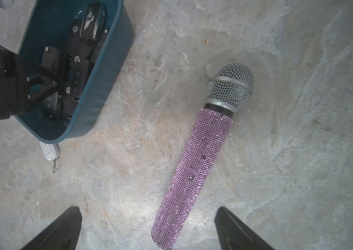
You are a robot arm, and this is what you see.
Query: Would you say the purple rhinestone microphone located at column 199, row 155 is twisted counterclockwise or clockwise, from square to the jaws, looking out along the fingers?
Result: clockwise
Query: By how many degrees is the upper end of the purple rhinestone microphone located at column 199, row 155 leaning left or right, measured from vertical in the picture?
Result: right by 24 degrees
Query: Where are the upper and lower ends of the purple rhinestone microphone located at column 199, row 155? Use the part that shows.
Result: column 240, row 63 and column 158, row 245
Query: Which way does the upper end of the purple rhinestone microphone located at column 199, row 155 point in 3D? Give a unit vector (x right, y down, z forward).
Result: [0.39, -0.92, -0.07]
